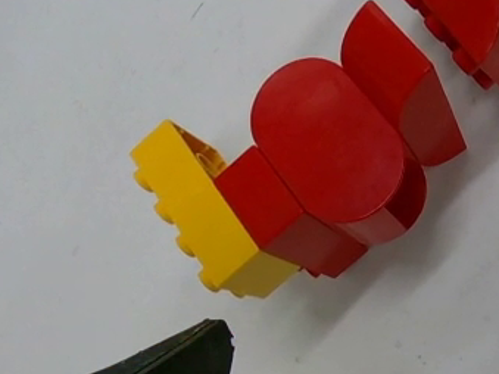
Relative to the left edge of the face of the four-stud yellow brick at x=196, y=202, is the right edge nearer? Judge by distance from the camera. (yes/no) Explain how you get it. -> Normal (right, down, forward): (-0.51, -0.28, -0.82)
Result: yes
